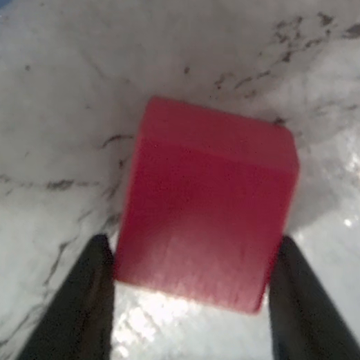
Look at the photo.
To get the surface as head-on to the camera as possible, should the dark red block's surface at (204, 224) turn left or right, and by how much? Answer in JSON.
{"turn": "right", "degrees": 1}
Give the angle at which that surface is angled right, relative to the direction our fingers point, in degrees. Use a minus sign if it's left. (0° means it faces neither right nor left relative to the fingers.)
-2
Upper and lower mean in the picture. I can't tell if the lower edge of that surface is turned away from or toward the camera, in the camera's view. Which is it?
away
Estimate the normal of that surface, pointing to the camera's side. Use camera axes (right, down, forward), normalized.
x=-0.06, y=0.54, z=-0.84
